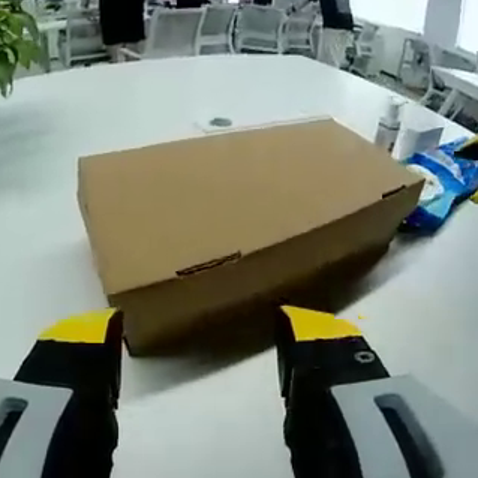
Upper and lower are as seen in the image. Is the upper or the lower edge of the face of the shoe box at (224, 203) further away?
upper
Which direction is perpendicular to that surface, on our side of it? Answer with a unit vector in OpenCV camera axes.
x=0.09, y=-0.70, z=-0.71
